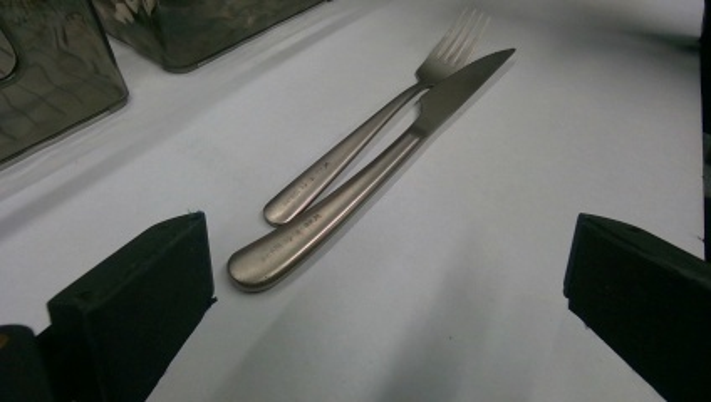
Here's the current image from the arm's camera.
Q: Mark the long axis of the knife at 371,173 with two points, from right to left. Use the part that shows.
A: 508,43 and 244,293
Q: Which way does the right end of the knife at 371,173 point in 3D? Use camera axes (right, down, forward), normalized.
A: [0.60, -0.59, 0.54]
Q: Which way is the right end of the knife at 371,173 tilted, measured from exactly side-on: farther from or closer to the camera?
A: Farther.
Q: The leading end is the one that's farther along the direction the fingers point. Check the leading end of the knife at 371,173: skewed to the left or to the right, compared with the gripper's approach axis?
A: Right.
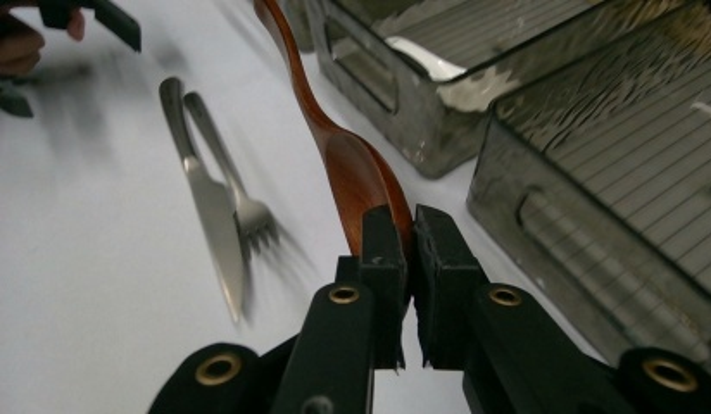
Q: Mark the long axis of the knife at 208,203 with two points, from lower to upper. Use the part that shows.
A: 251,316 and 162,79
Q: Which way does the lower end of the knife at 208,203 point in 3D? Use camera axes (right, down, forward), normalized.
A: [0.47, 0.70, -0.54]
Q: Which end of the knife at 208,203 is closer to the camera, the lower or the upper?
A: Lower.
